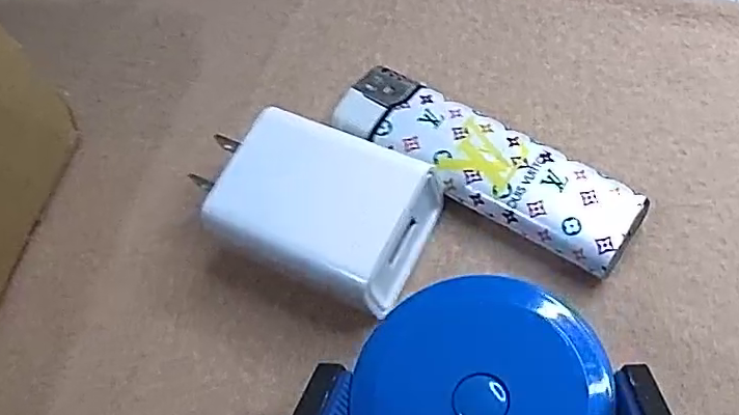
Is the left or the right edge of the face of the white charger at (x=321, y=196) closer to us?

right

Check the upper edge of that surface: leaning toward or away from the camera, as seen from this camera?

away

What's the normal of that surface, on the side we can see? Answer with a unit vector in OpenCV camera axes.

x=-0.23, y=-0.44, z=-0.87

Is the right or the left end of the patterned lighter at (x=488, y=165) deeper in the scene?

left

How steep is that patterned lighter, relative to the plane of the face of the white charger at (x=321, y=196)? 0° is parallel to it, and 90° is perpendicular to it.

0 degrees

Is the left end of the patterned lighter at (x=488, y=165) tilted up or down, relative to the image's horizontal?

up

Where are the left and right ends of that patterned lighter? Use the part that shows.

(x=349, y=83) and (x=625, y=248)

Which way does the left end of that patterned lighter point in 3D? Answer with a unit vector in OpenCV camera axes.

x=-0.74, y=-0.51, z=0.45

